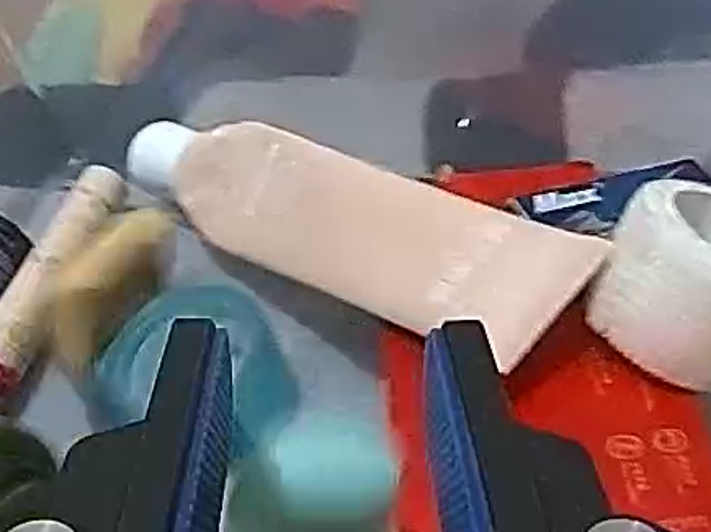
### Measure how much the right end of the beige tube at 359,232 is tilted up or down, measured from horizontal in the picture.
21° down

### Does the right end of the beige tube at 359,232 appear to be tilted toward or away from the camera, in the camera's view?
Toward the camera

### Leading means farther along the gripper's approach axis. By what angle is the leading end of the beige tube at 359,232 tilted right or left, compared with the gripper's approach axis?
37° left

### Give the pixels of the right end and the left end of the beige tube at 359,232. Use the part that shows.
585,317 and 133,142

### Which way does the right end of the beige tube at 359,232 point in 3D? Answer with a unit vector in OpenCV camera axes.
x=0.64, y=0.28, z=-0.72

